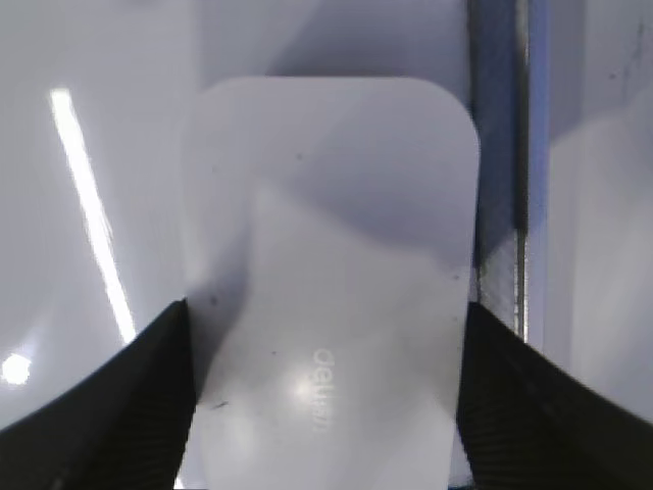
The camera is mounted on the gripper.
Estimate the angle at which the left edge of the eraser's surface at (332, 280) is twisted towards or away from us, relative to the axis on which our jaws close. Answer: 4 degrees away
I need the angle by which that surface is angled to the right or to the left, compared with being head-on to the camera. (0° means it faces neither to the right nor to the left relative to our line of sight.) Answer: 2 degrees left
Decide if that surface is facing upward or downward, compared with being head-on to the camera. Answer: Down
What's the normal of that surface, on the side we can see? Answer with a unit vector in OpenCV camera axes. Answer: (-0.04, 0.29, -0.96)
